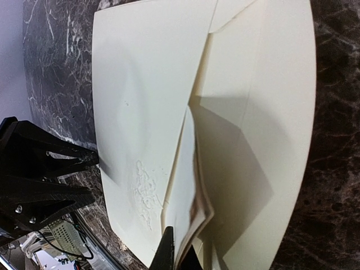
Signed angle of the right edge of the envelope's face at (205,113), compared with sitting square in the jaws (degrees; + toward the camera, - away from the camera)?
40

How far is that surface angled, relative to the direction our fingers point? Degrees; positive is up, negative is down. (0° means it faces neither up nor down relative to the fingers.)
4

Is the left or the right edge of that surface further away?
the left edge

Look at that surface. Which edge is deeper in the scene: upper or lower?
the lower edge

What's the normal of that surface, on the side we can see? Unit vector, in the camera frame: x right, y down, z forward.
(-0.63, 0.29, -0.73)

